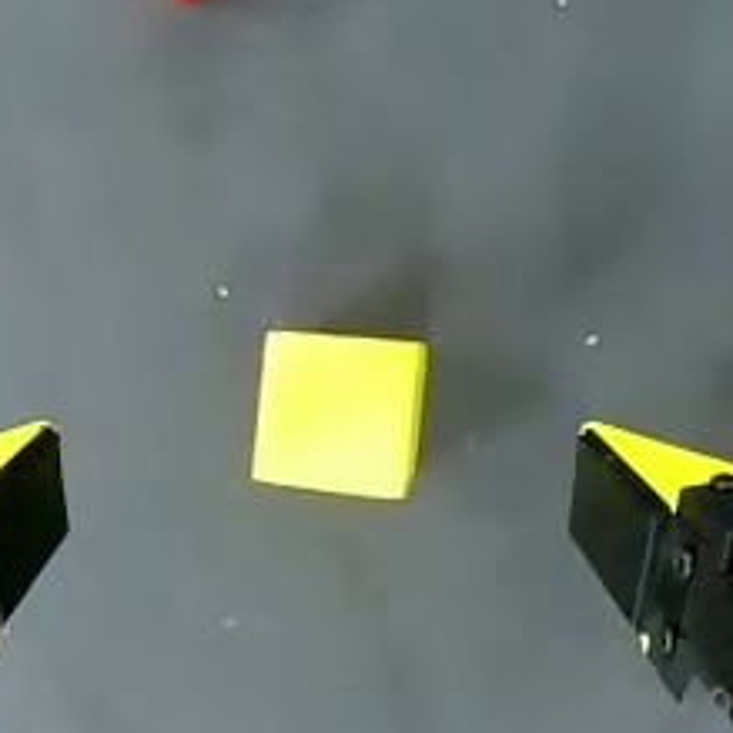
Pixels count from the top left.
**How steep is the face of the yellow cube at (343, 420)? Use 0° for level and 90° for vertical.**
1 deg

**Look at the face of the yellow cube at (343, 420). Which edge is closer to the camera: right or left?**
The right edge

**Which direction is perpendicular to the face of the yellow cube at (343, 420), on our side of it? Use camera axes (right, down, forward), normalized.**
[-0.16, 0.05, -0.99]

